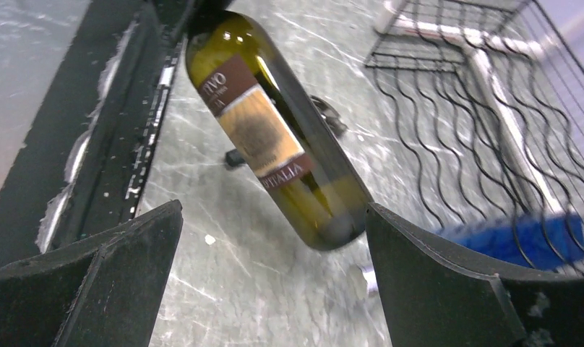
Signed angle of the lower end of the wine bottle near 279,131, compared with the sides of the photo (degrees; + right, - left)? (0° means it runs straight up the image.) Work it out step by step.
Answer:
Ends: lower 350,241; upper 202,12
Result: 33
